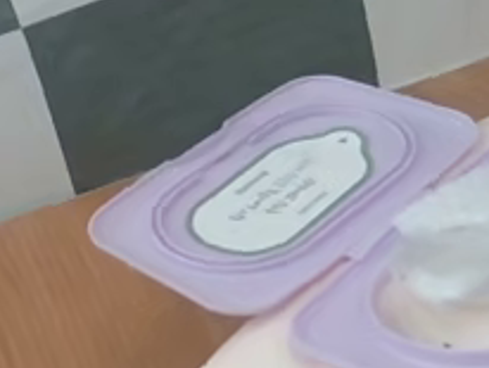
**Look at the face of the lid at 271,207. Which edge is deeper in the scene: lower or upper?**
The upper edge

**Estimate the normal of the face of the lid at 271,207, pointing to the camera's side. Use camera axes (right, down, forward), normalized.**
[-0.09, -0.83, -0.56]

